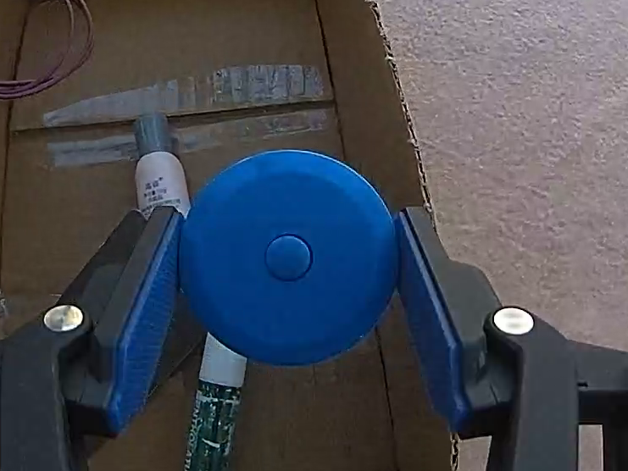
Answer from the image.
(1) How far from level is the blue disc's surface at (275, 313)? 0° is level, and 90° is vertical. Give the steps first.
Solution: Normal (right, down, forward): (0.00, -0.01, -1.00)
Up: (0.04, -0.24, -0.97)
Result: 14°
